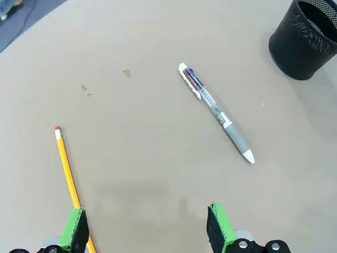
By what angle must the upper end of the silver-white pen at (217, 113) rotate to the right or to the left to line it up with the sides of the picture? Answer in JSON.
{"turn": "right", "degrees": 38}
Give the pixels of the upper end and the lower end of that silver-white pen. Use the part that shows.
(178, 65) and (253, 163)
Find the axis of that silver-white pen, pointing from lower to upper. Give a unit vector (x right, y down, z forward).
x=-0.58, y=-0.79, z=0.21
